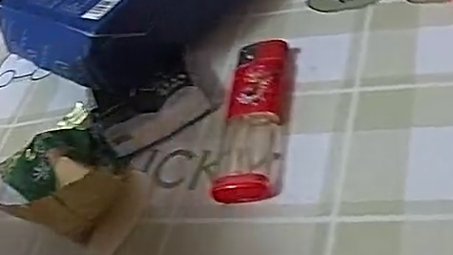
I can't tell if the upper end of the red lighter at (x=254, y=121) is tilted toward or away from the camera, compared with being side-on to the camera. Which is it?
Away.
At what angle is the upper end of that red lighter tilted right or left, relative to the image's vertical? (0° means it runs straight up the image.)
9° right.
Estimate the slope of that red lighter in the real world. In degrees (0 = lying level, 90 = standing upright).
5°.
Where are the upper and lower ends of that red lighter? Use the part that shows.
(x=268, y=37) and (x=240, y=206)
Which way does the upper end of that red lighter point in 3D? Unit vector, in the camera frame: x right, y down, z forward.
[0.15, -0.79, 0.59]
